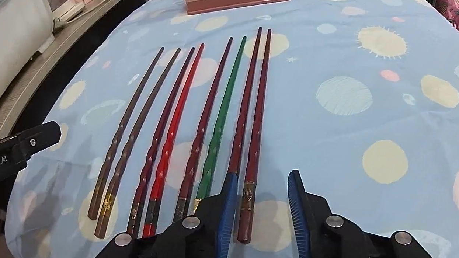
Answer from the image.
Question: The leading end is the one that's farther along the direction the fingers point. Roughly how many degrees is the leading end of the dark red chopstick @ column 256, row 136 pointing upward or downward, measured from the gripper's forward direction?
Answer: 37 deg upward

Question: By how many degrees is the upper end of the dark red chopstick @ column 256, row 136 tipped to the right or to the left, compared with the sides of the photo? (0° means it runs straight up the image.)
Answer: 7 deg to the right

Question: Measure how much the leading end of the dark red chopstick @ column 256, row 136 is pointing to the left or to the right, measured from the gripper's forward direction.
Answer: 6 deg to the right

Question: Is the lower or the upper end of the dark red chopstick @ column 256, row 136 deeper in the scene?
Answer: the upper end

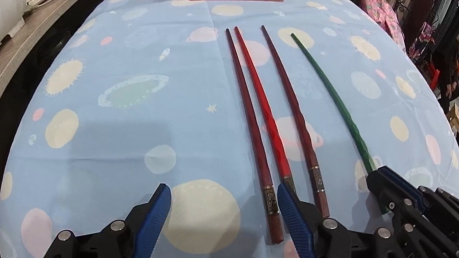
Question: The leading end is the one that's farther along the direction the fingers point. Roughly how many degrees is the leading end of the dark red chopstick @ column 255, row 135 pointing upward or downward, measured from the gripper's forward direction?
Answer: 44 deg upward

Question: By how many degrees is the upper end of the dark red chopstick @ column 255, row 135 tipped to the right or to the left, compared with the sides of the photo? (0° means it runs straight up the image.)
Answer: 13 deg to the left

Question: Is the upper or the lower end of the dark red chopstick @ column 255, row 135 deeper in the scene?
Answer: the upper end

